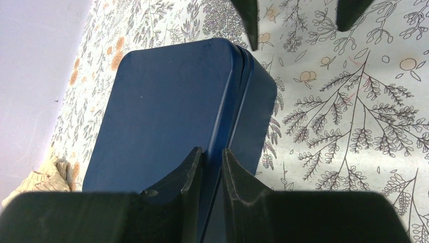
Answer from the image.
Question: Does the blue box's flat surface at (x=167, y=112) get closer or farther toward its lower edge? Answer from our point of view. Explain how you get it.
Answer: Normal (right, down, forward): x=-0.63, y=-0.22, z=-0.74
Result: closer

